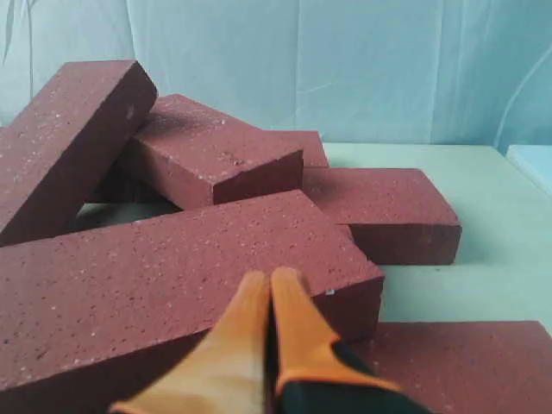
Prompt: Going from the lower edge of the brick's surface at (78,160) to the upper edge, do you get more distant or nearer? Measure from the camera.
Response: Nearer.

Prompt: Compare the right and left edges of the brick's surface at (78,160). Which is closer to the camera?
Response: The left edge.

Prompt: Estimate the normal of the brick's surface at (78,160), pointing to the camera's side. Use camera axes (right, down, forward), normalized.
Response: x=0.90, y=0.16, z=-0.41

